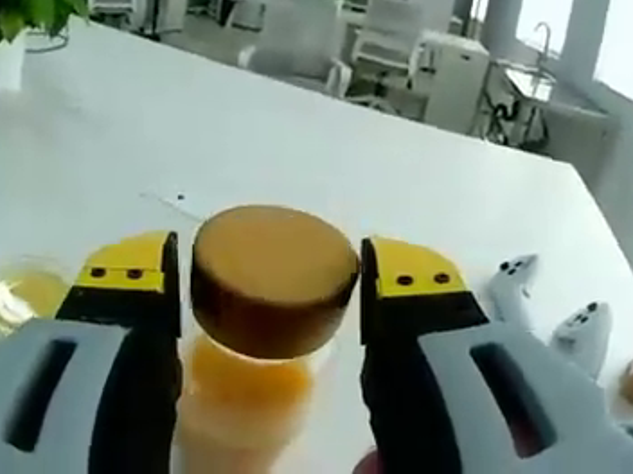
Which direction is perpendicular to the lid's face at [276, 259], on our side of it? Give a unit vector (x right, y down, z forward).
x=0.16, y=-0.66, z=-0.74

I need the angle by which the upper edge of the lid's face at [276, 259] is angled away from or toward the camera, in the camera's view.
38 degrees away

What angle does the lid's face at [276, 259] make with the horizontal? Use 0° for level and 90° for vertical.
8 degrees

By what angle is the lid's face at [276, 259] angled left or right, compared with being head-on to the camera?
7 degrees right

